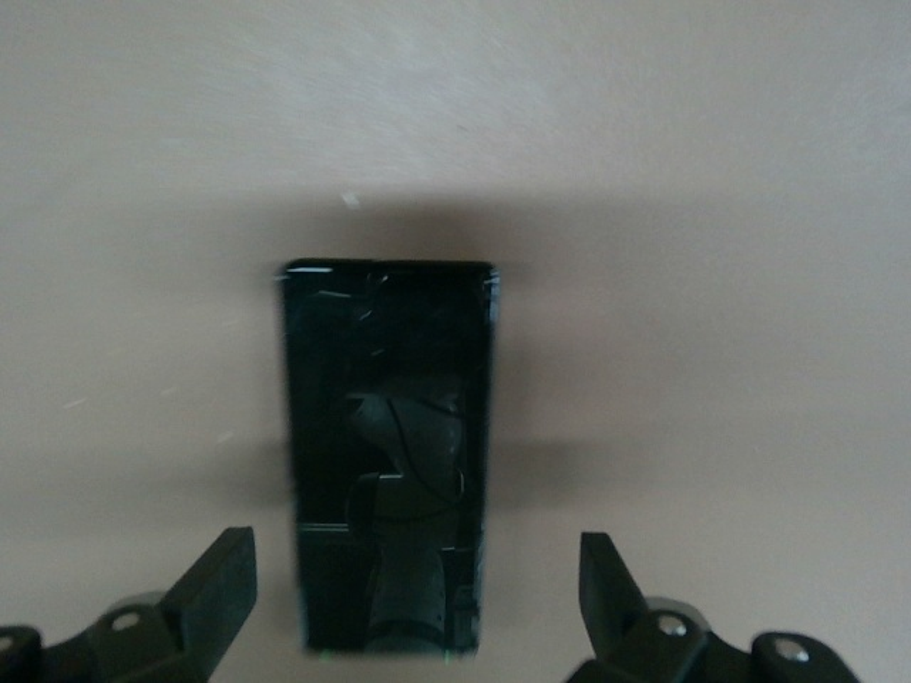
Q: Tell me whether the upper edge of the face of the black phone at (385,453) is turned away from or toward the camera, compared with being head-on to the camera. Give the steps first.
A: Normal (right, down, forward): [0.02, 0.28, -0.96]
Result: toward the camera
